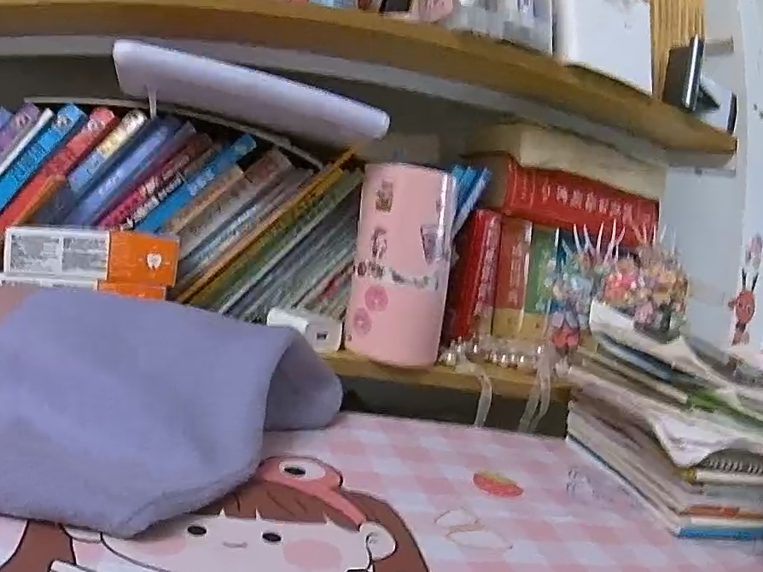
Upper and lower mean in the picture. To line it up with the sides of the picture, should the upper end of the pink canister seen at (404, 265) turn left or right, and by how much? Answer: Turn it left by 4 deg.
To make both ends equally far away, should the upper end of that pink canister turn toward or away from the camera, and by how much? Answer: Turn it away from the camera by 2 deg.
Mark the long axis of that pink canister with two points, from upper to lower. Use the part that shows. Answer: (410, 164) and (394, 365)
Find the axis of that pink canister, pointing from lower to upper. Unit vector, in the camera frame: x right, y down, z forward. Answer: (0.10, -0.99, -0.07)
